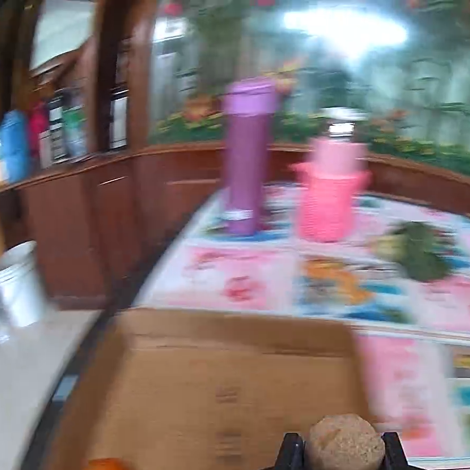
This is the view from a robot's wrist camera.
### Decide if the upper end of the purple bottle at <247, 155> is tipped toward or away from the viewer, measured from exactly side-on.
Toward

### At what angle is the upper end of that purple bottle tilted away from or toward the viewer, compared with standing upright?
0°

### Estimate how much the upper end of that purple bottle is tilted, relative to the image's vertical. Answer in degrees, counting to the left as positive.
-6

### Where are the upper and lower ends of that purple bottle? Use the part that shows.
<257, 77> and <242, 235>

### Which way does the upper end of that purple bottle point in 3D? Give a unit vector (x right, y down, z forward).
[0.00, -0.91, -0.42]

